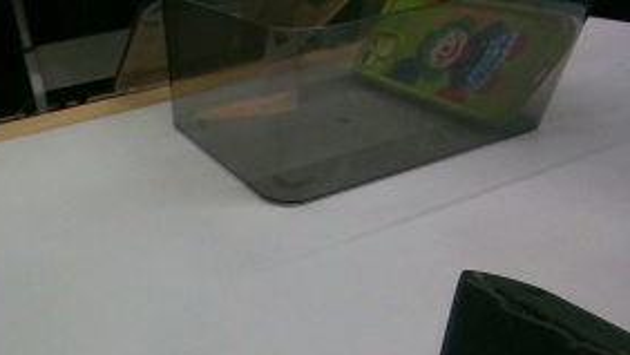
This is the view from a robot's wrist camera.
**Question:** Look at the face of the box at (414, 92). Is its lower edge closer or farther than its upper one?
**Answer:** Farther.

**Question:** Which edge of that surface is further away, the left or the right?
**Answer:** The right edge.

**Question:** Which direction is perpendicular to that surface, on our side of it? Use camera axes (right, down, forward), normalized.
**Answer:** (0.60, 0.43, -0.68)

